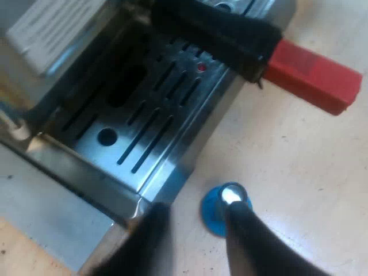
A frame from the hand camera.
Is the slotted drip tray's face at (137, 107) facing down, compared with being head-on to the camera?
No.
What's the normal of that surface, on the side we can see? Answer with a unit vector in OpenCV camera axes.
[-0.05, -0.40, -0.91]
